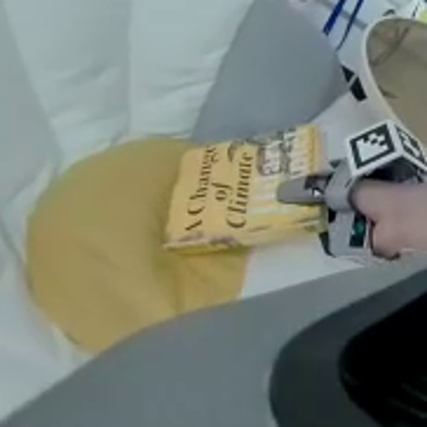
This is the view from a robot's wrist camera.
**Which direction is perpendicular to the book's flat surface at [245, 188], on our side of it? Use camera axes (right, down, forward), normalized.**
(-0.62, -0.37, -0.69)

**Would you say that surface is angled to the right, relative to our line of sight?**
No.

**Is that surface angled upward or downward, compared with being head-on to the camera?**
Upward.

